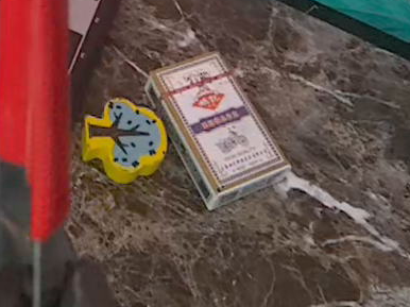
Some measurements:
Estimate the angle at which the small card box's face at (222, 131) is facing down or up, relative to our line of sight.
Up by 31 degrees.

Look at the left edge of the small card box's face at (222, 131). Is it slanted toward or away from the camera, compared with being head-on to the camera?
Toward.

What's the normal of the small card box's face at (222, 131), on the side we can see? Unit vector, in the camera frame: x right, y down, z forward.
[0.32, -0.46, -0.83]

